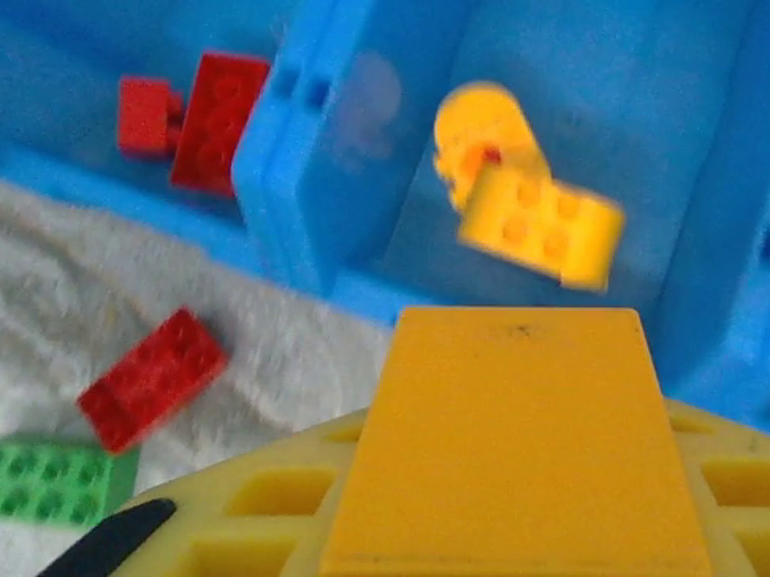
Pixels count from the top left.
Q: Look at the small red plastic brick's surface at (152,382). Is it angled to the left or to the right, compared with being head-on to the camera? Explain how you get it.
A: Normal (right, down, forward): (-0.24, 0.01, -0.97)
Result: to the left
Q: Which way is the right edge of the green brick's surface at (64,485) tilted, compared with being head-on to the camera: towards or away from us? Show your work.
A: Normal (right, down, forward): (-0.21, -0.09, -0.97)
Result: towards us
